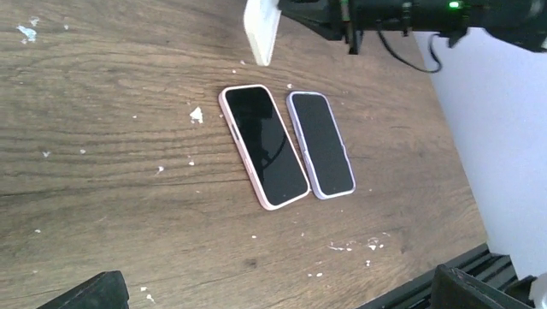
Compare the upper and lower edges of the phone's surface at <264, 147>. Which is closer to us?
Lower.
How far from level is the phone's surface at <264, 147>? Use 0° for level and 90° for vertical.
0°.
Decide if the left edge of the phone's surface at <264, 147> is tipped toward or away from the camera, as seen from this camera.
Toward.
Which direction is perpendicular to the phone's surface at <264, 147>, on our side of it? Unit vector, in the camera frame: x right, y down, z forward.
(0.58, -0.34, -0.74)
